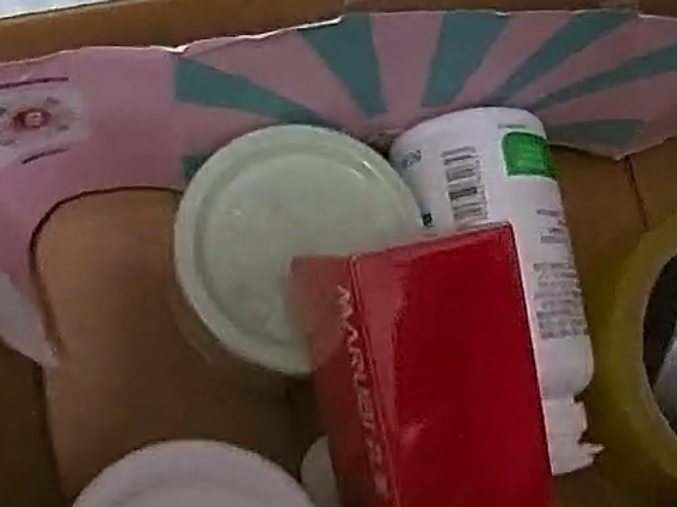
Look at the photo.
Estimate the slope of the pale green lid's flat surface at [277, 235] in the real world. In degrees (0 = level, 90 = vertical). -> 2°.
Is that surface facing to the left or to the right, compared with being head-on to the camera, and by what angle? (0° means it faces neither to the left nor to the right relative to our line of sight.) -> 6° right.
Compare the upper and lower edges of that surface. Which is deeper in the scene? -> Upper.
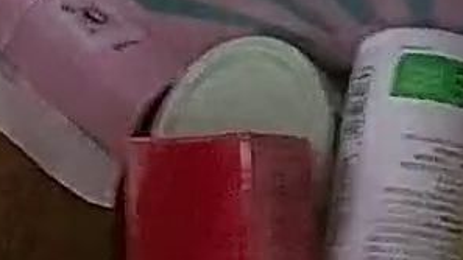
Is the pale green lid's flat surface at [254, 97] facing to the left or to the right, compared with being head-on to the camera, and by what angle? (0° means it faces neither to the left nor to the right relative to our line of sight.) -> 31° left.
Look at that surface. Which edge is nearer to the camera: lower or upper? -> Lower.
